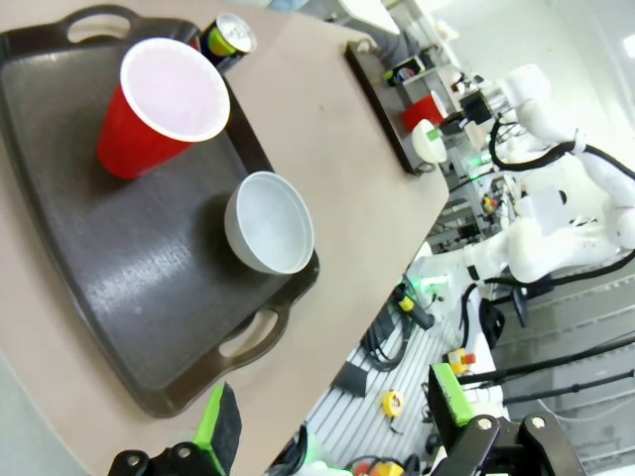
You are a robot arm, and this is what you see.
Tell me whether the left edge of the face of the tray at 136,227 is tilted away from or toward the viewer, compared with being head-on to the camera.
toward the viewer
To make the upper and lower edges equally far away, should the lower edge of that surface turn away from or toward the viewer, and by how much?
turn it away from the viewer by 19°
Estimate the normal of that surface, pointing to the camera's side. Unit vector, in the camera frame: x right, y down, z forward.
[0.76, -0.27, -0.59]
